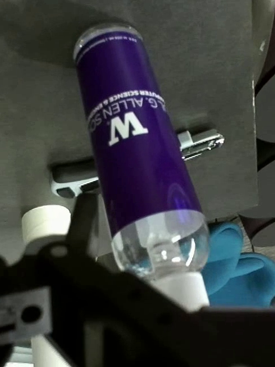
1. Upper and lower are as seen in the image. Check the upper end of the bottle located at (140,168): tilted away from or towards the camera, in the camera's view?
away
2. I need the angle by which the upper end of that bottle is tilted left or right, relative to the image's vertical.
16° left
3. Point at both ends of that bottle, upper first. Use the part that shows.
(100,25) and (180,313)
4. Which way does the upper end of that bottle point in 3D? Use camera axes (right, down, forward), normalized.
x=-0.23, y=-0.86, z=0.45
